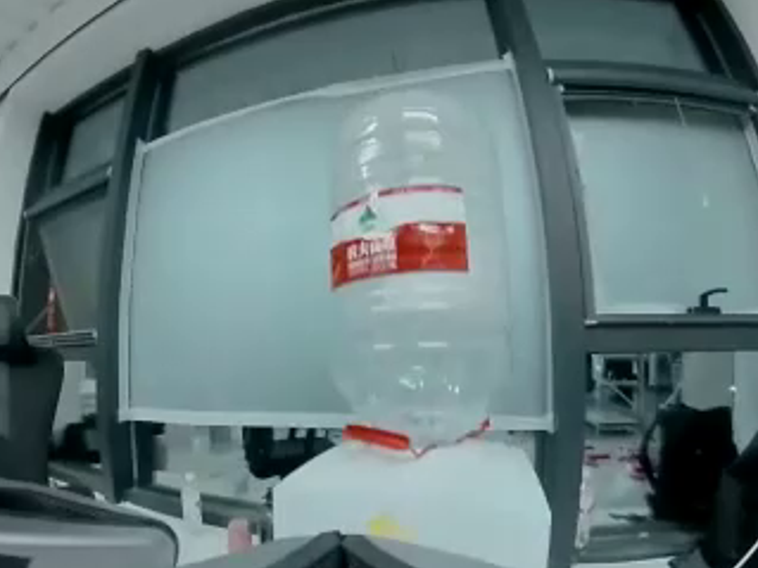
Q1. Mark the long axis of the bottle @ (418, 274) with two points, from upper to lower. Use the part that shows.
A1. (415, 88) and (412, 448)

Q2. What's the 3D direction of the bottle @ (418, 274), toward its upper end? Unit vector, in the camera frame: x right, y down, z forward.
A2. x=0.01, y=-0.99, z=0.14

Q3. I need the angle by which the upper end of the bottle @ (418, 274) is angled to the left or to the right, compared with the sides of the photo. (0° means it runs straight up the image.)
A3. 0 degrees

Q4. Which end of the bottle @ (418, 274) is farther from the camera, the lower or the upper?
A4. the upper end

